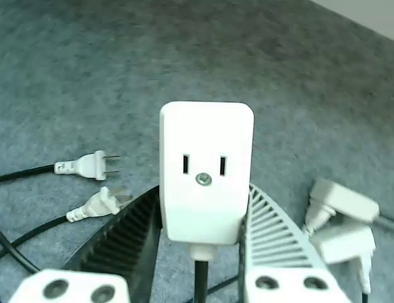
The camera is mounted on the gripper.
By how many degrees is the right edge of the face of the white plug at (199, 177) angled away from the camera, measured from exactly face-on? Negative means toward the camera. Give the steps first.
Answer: Normal (right, down, forward): (-0.06, 0.22, -0.97)
Result: -3
